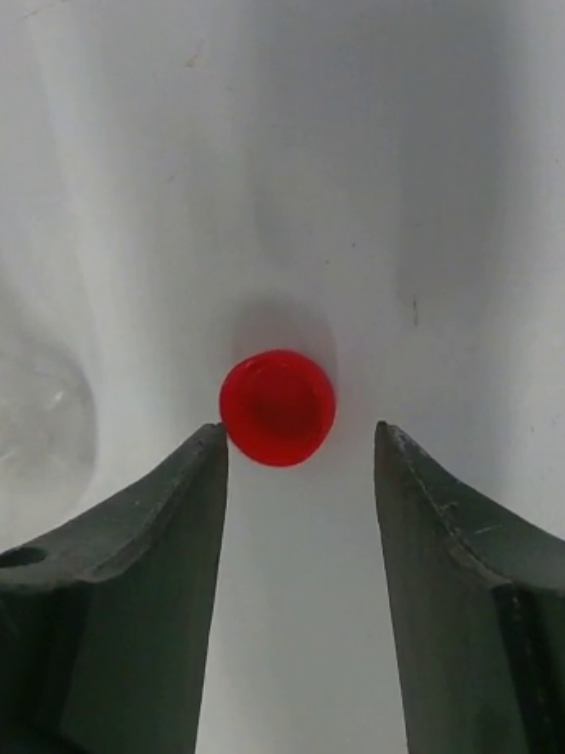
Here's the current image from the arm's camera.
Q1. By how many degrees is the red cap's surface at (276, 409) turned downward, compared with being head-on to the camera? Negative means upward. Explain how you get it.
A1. Normal (right, down, forward): x=-0.22, y=0.19, z=-0.96
Result: 14

